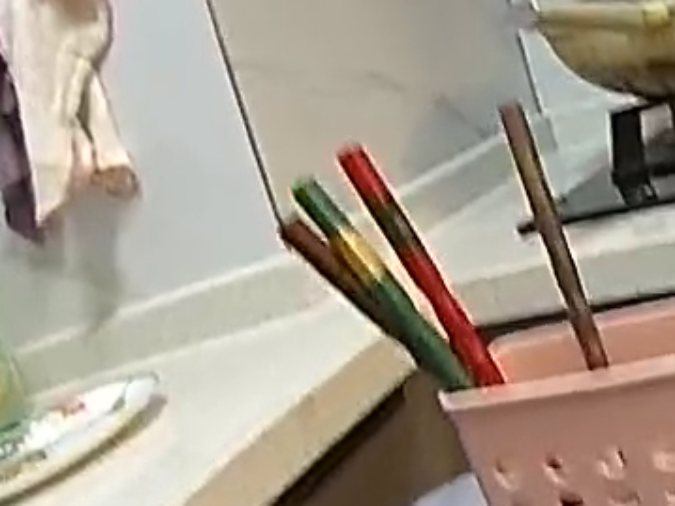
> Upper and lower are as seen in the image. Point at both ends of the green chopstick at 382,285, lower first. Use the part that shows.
464,391 and 301,179
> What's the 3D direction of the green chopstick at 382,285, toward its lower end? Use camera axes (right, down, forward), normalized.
[0.62, 0.79, -0.01]
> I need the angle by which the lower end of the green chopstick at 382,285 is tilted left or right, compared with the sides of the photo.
38 degrees right
